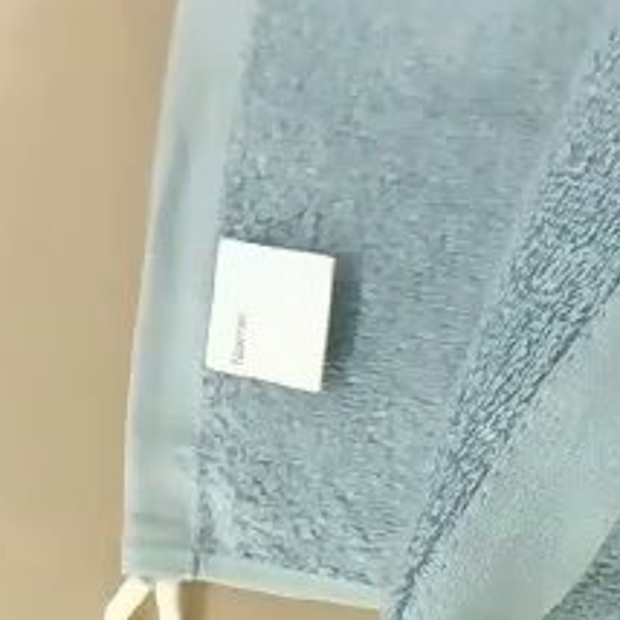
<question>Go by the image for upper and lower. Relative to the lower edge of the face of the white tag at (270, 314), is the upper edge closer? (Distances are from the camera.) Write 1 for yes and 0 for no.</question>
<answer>1</answer>
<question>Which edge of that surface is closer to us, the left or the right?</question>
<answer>right</answer>
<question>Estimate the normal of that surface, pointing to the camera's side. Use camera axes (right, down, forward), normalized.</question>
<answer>x=-0.35, y=0.14, z=-0.93</answer>
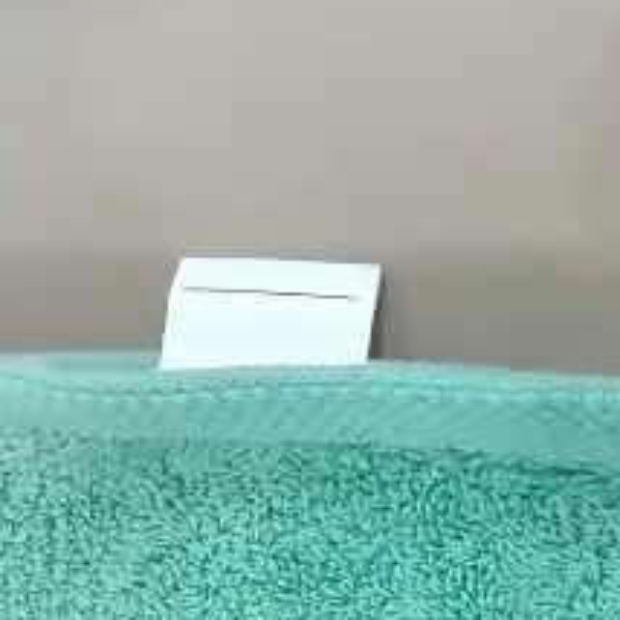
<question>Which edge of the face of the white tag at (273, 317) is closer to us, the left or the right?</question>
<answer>right</answer>
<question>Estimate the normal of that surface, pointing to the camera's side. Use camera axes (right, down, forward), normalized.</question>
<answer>x=-0.28, y=-0.21, z=-0.94</answer>
